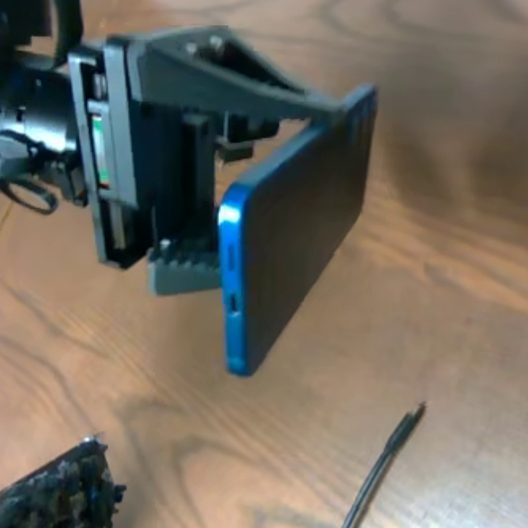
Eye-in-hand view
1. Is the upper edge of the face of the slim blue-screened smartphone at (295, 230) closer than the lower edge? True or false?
True
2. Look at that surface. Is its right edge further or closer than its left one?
Further
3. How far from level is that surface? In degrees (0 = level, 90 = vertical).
67°
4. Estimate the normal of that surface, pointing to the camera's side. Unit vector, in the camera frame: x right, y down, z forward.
x=0.89, y=0.23, z=-0.39
